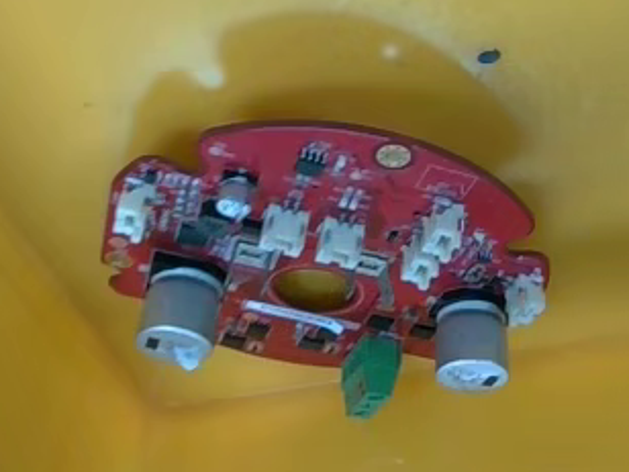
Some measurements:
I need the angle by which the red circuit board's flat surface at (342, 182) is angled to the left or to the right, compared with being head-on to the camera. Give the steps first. Normal (right, down, forward): x=-0.10, y=0.80, z=-0.59
Result: 7 degrees left
